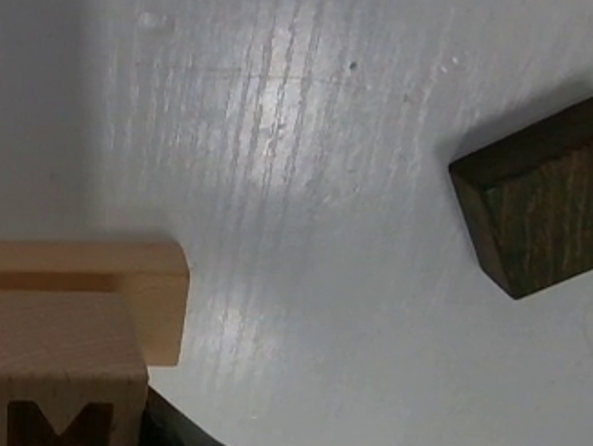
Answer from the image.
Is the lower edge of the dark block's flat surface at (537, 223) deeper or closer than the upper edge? deeper
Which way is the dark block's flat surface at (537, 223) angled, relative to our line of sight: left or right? right
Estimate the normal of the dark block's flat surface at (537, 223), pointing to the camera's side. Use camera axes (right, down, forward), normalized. (0.23, 0.45, -0.86)
